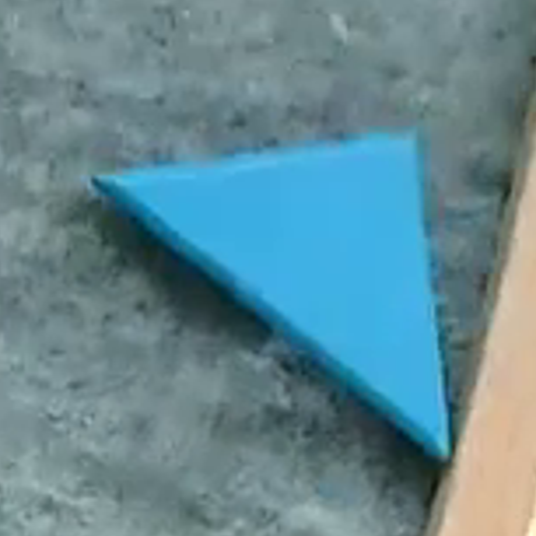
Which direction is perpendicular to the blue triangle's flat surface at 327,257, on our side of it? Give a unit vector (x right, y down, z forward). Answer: (0.05, -0.13, -0.99)
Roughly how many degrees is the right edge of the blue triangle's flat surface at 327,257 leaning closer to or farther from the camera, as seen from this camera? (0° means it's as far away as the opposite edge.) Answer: Farther by 5°
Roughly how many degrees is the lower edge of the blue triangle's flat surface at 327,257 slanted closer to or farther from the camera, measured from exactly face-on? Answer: Closer by 8°
